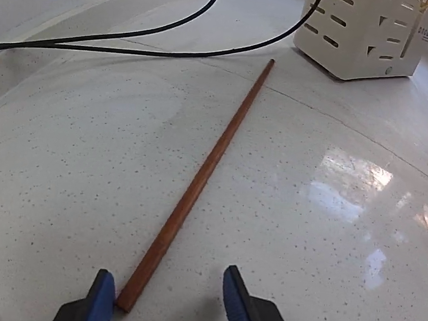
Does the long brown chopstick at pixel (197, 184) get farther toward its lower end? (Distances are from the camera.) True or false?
False
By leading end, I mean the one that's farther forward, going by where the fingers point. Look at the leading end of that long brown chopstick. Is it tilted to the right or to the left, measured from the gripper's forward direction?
Right
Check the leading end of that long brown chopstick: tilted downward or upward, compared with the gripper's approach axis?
Up
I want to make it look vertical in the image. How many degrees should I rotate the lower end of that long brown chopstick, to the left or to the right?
Turn it 31° right
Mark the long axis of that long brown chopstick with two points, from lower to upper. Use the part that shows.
(120, 308) and (273, 59)
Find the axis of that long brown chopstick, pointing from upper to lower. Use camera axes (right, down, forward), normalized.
x=-0.38, y=0.63, z=-0.68
